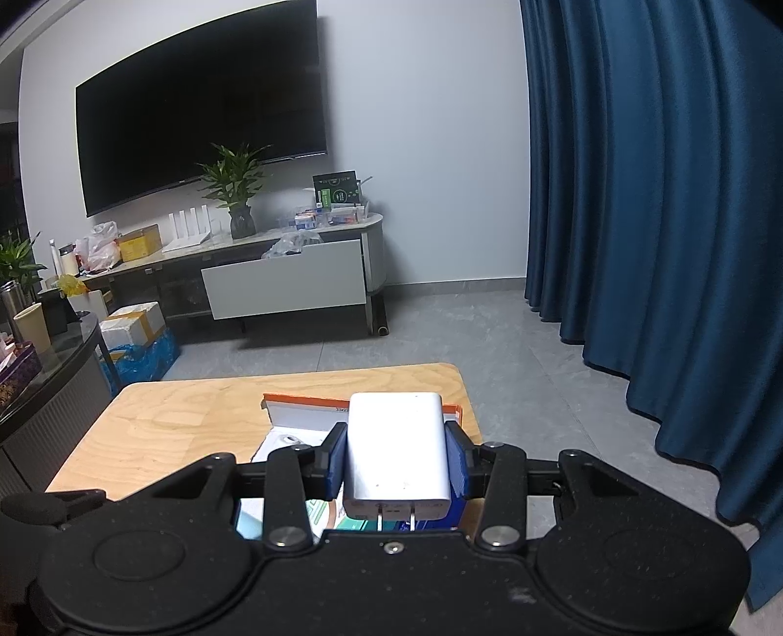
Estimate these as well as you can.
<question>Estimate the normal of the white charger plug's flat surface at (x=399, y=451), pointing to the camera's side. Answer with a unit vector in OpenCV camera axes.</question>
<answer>x=-0.02, y=-0.79, z=-0.61</answer>
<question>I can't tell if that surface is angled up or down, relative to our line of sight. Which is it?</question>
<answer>up</answer>
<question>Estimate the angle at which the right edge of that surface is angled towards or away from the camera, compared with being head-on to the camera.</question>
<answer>0°</answer>
